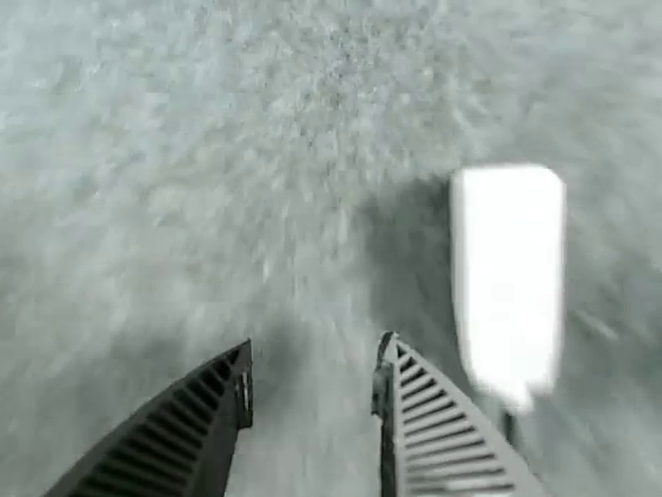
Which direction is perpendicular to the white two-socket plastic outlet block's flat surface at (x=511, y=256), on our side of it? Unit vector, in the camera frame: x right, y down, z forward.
(-0.11, 0.04, -0.99)

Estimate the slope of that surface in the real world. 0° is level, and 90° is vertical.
6°

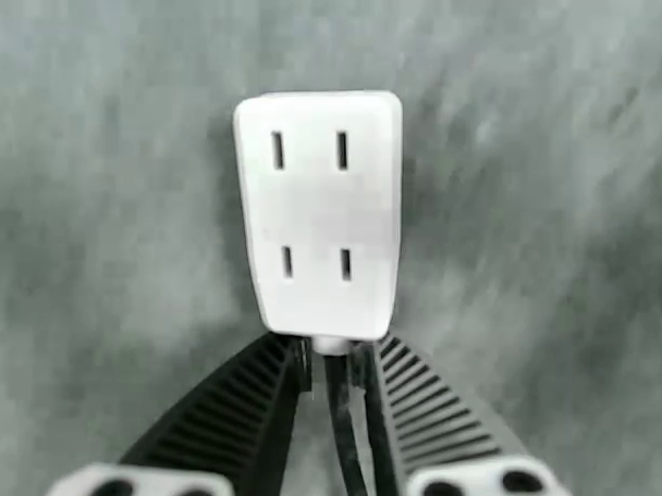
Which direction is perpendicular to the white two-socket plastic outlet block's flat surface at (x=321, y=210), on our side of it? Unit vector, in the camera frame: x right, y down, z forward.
(-0.21, 0.38, -0.90)

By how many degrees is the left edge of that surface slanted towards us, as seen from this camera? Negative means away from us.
-14

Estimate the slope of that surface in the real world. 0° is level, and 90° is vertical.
6°

